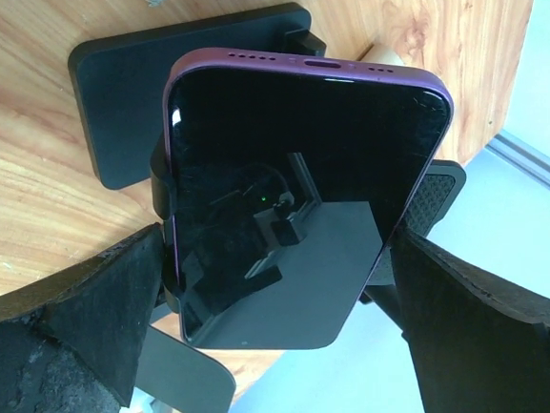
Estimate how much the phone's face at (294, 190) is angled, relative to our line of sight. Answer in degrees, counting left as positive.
-8
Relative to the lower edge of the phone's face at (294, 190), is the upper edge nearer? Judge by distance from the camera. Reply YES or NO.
YES
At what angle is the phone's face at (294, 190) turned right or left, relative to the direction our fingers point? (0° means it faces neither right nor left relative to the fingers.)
right by 5°
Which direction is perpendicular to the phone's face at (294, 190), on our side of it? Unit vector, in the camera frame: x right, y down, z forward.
(0.07, 0.68, -0.73)
